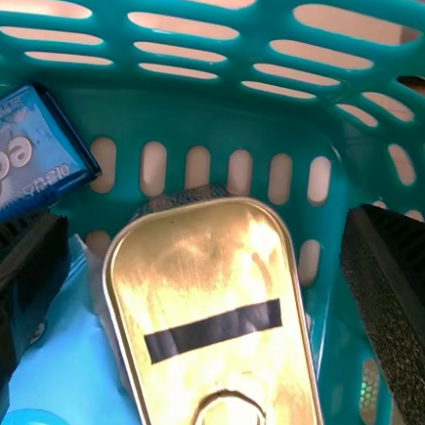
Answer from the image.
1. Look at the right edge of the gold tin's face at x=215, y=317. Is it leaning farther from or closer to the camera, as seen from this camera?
farther from the camera
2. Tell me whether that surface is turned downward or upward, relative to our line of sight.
downward
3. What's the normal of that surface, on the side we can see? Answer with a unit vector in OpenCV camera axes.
[0.15, 0.11, -0.98]
